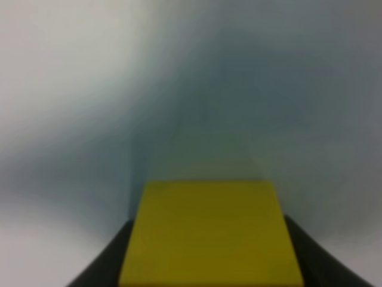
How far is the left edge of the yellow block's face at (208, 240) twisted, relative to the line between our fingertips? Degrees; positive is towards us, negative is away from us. -1
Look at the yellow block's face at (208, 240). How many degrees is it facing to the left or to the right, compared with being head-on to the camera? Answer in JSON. {"direction": "right", "degrees": 2}
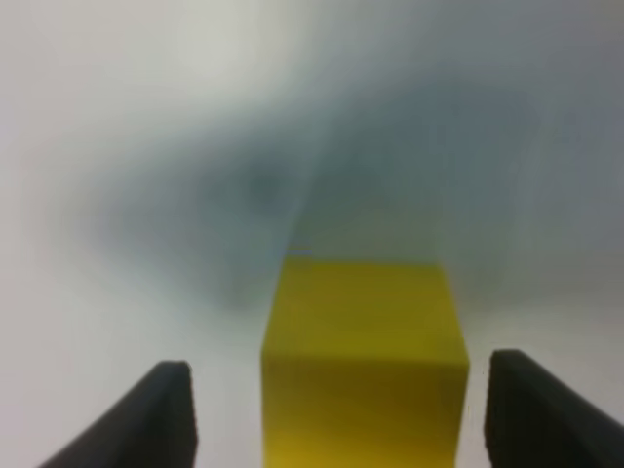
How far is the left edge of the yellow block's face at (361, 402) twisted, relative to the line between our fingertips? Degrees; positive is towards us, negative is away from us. -3
